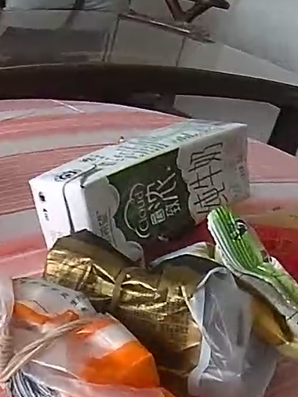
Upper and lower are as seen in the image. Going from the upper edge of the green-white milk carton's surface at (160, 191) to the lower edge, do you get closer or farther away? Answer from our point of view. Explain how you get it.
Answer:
Normal (right, down, forward): x=0.74, y=0.13, z=-0.66
Result: farther away
